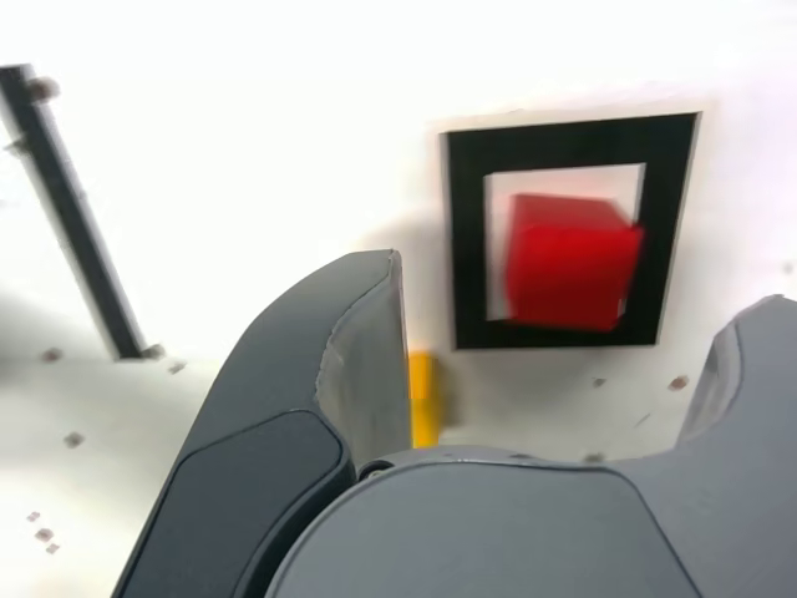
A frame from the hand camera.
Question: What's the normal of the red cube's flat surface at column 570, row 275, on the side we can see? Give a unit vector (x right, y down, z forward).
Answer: x=-0.20, y=0.47, z=-0.86

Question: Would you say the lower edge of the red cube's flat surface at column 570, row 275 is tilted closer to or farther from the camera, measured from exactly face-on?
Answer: Farther from the camera

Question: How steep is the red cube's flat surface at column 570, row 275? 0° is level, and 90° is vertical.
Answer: 6°

